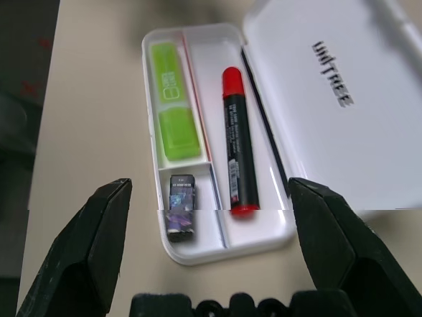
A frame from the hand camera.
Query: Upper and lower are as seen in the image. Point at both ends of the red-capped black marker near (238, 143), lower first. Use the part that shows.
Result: (245, 216) and (231, 67)
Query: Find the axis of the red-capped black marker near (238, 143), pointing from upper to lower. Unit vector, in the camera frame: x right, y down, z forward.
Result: (0.04, 0.88, -0.48)
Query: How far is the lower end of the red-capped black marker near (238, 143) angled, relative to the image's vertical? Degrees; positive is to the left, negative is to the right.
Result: -6
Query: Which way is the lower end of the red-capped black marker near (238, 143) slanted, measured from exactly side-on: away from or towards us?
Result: towards us
